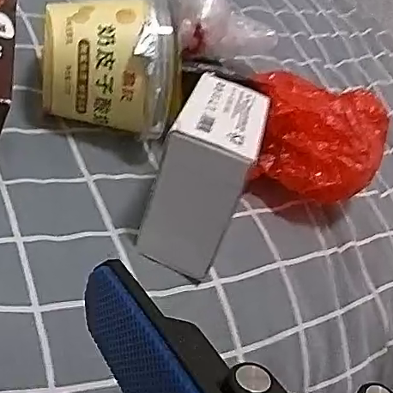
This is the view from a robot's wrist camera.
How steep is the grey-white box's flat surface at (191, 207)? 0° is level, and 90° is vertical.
84°
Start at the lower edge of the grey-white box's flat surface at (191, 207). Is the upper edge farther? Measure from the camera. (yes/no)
no
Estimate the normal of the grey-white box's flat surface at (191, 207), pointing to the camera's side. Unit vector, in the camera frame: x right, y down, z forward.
(-0.22, 0.53, -0.82)
